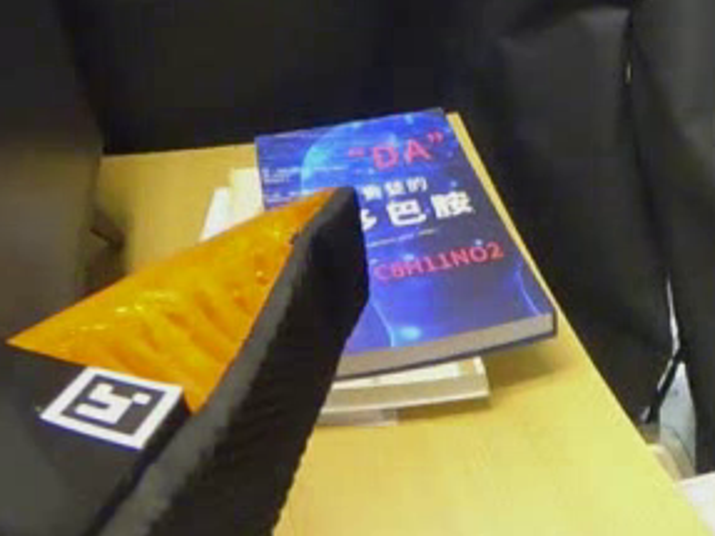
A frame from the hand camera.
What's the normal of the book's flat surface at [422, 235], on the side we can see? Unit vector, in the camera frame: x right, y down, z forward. x=-0.20, y=-0.63, z=-0.75
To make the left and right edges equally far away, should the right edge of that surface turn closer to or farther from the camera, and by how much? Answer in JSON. {"turn": "farther", "degrees": 12}
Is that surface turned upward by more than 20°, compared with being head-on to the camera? yes
